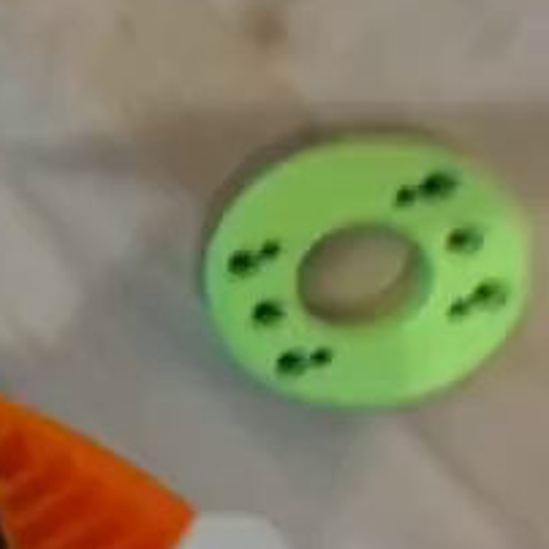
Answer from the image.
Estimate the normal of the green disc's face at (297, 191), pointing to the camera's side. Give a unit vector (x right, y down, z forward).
(0.13, 0.10, -0.99)
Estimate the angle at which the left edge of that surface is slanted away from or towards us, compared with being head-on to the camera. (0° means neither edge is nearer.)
8 deg towards us
